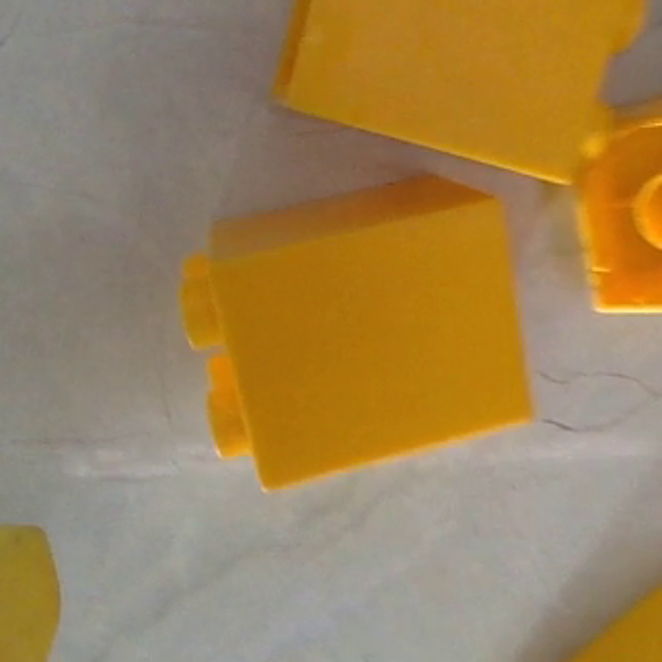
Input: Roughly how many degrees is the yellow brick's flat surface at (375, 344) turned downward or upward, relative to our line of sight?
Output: down by 16°
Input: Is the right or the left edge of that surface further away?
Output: right
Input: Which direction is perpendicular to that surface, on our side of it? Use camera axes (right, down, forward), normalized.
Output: (0.12, 0.25, -0.96)
